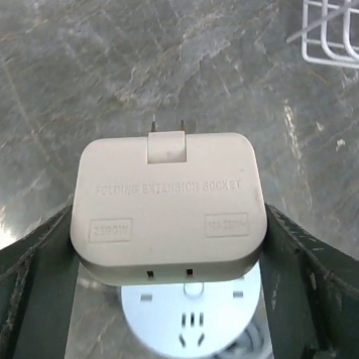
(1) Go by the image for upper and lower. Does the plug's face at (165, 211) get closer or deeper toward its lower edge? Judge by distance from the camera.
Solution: Closer
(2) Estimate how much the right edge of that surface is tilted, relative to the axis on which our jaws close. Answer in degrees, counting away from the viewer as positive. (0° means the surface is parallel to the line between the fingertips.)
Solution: -3
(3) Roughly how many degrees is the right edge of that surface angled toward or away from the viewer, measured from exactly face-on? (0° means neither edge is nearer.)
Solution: Toward the viewer by 5 degrees
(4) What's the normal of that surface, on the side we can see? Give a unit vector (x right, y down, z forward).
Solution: [-0.04, -0.55, -0.83]
